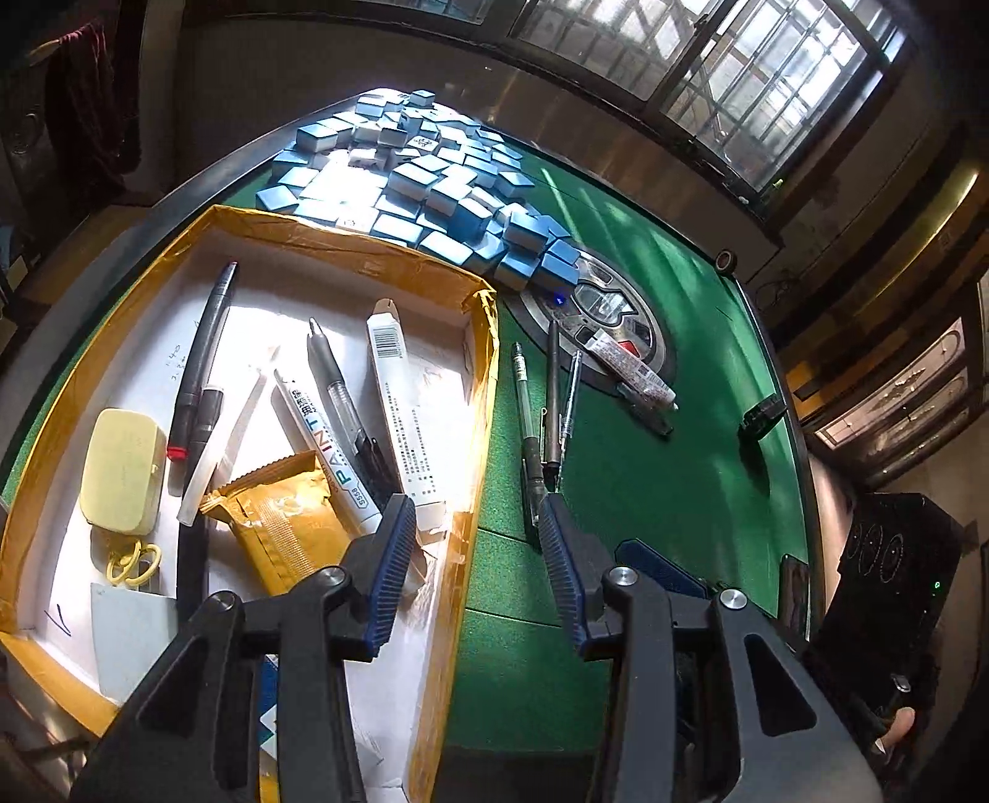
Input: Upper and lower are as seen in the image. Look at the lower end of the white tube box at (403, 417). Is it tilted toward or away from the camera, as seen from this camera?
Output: toward the camera
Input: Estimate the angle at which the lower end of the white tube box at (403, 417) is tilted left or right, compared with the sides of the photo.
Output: right by 13°
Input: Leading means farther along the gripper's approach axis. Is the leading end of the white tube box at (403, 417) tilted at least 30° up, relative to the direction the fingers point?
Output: yep
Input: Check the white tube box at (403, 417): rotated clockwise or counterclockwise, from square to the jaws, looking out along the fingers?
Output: counterclockwise
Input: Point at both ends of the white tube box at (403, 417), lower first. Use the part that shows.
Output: (432, 533) and (379, 299)
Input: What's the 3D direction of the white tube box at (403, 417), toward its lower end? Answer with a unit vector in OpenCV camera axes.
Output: x=0.30, y=0.87, z=-0.39
